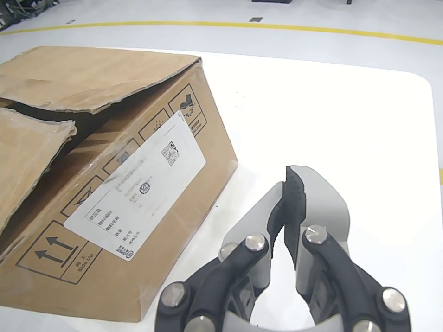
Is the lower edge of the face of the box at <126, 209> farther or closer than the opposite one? Farther.
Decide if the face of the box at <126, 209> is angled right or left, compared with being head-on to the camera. Right.
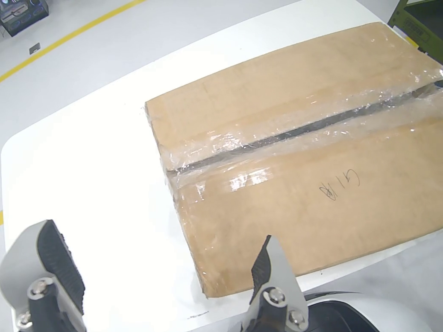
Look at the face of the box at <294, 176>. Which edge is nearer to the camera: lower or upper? Lower.
